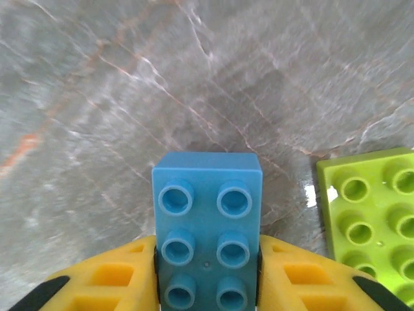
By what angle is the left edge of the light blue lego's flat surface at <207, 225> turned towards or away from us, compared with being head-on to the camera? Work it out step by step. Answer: Normal (right, down, forward): (-0.09, 0.20, -0.98)
Result: away from us by 5 degrees
